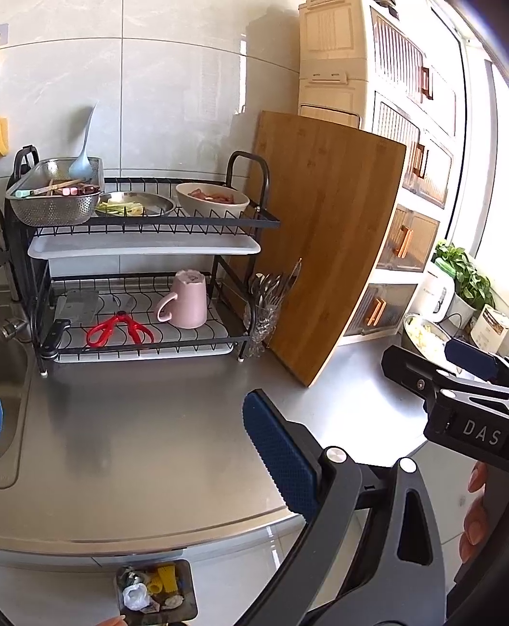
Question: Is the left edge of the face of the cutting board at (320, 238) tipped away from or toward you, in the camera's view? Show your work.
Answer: Normal (right, down, forward): [-0.70, 0.13, -0.70]
Result: away

